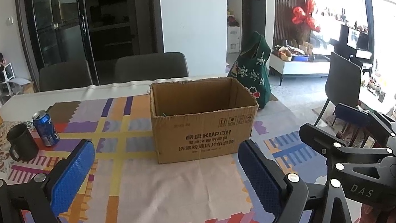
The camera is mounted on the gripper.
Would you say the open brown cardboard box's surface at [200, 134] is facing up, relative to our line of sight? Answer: No.
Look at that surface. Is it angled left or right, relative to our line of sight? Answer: Right.
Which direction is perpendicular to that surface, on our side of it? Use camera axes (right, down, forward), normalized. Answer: [0.22, 0.59, -0.78]
